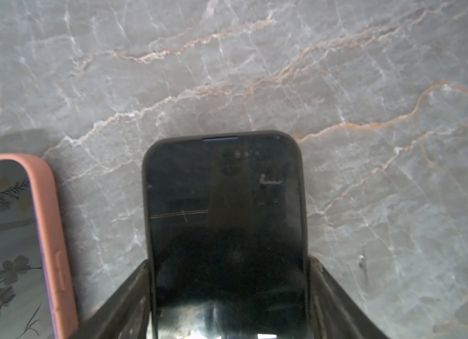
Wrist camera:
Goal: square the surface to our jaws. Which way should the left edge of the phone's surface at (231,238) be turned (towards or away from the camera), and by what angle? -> Turn it away from the camera by 1 deg
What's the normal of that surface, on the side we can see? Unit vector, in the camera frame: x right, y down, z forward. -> [0.04, 0.02, -1.00]
